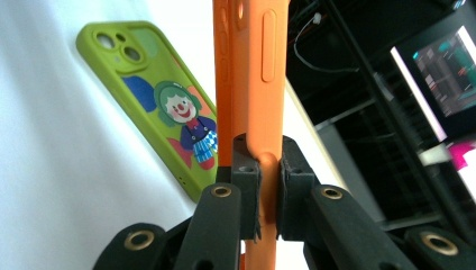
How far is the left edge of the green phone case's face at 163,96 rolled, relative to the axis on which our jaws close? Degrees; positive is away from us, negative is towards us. -46
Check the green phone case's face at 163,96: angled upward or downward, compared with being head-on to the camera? up
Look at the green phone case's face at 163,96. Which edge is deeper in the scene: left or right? right
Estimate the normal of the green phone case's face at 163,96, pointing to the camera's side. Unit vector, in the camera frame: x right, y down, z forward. x=0.72, y=-0.41, z=-0.56
